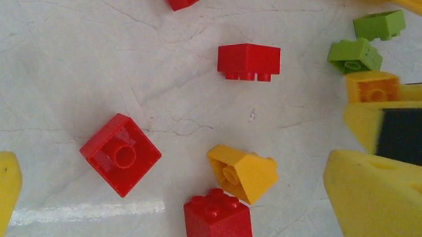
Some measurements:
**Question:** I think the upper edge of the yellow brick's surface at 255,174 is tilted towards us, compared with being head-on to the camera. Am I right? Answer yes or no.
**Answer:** yes

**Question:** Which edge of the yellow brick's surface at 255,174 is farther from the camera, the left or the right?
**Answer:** right

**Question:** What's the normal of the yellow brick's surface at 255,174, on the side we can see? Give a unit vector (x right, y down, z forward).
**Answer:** (0.57, 0.13, -0.81)

